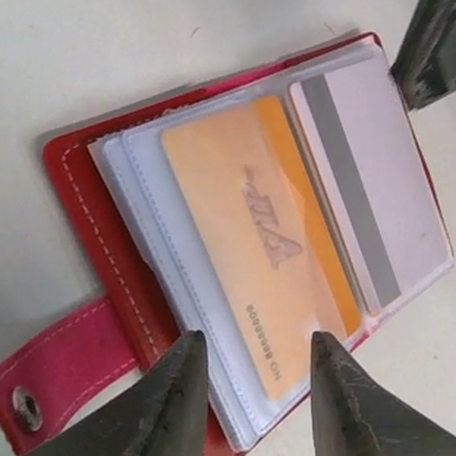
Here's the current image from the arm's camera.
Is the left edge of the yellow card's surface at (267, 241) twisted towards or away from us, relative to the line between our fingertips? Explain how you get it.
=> Normal (right, down, forward): (0.65, -0.17, -0.74)
Line between the fingertips: (1.00, -0.01, -0.06)
Result: Towards
